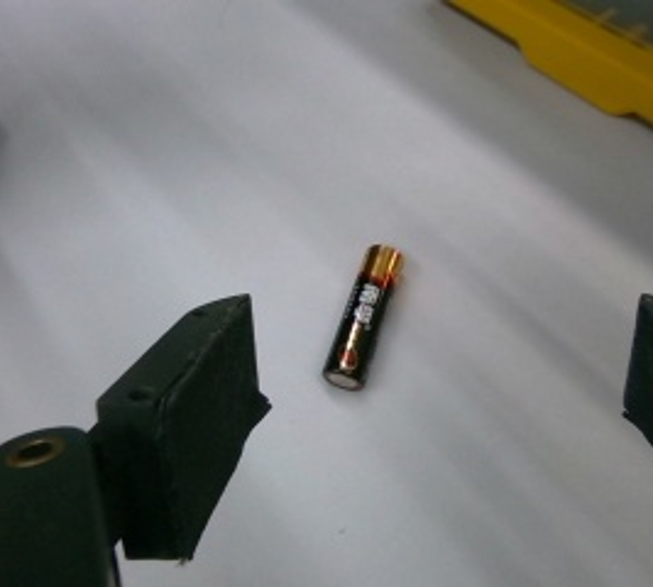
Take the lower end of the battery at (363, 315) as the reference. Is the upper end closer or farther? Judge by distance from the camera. Farther
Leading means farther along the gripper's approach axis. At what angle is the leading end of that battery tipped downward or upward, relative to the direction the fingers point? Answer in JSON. {"direction": "up", "degrees": 44}
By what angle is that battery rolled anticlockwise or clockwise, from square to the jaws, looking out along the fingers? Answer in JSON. {"direction": "clockwise", "degrees": 22}
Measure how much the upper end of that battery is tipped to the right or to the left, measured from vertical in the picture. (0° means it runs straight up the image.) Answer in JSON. {"direction": "right", "degrees": 19}
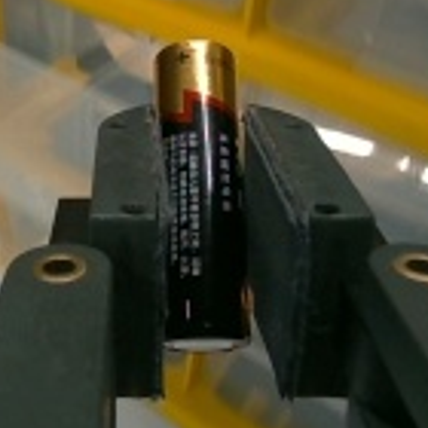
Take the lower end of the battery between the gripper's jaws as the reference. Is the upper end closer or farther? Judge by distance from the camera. Farther
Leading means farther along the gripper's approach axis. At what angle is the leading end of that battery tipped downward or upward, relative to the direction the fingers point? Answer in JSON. {"direction": "up", "degrees": 41}
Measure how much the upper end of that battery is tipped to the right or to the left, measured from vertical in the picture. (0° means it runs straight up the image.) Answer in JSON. {"direction": "left", "degrees": 4}
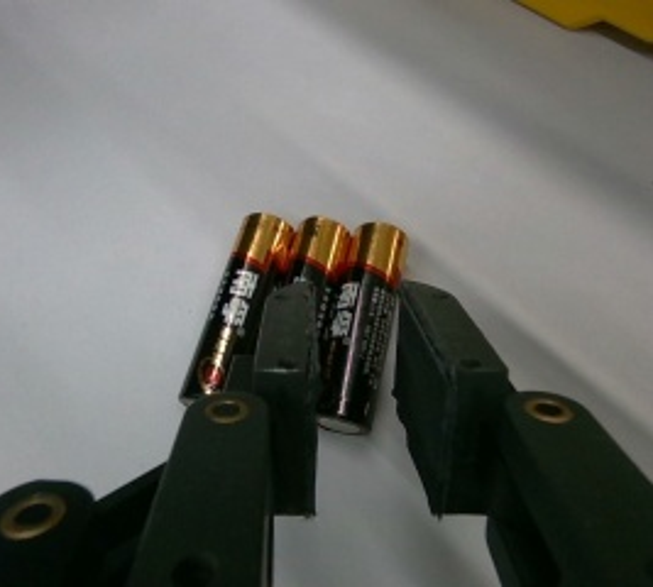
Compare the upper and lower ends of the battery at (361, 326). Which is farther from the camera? Upper
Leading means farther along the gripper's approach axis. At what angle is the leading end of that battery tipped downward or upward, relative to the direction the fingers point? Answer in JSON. {"direction": "up", "degrees": 50}
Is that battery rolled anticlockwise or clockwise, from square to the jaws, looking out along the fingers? Clockwise
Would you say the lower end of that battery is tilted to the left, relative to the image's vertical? Yes
